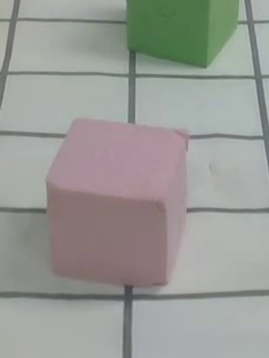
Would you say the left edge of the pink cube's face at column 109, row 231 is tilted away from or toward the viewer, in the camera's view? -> away from the viewer
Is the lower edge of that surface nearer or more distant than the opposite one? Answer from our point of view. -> more distant
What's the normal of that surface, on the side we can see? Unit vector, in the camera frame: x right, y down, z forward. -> x=-0.18, y=0.58, z=-0.79
